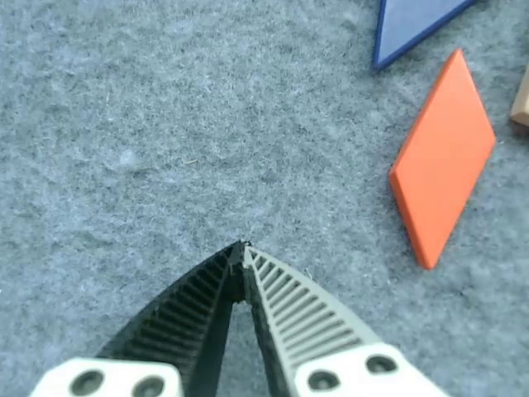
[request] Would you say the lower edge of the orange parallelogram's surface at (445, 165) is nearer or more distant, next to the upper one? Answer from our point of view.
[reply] Nearer
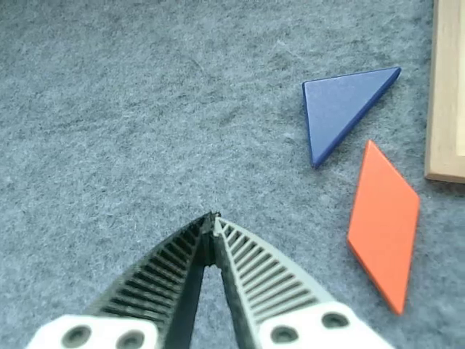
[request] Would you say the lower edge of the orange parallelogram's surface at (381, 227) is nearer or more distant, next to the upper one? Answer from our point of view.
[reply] Nearer
